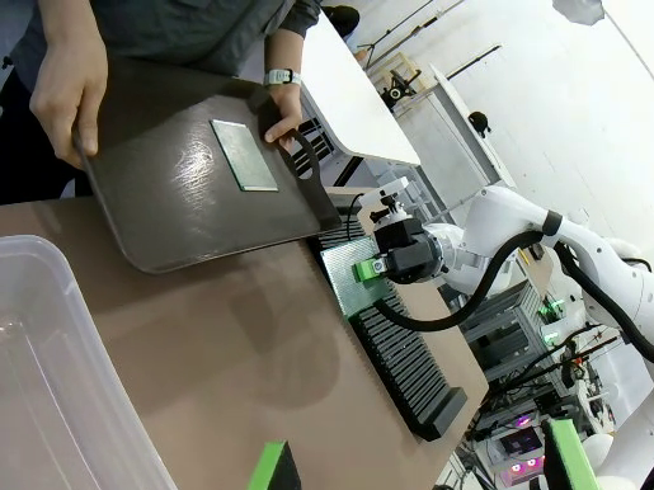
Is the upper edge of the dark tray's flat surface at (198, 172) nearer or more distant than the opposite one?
more distant
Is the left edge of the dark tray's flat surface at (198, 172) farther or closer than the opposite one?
closer
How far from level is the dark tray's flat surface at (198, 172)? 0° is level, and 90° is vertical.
1 degree
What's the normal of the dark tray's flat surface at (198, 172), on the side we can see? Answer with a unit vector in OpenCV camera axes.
[0.72, -0.48, -0.50]
